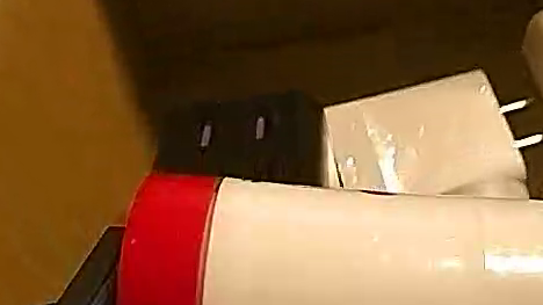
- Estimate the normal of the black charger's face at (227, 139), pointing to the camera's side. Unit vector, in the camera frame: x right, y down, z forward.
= [-0.20, -0.70, -0.68]
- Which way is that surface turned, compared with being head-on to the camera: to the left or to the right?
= left
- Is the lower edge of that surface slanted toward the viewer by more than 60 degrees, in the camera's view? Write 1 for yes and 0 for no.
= 0
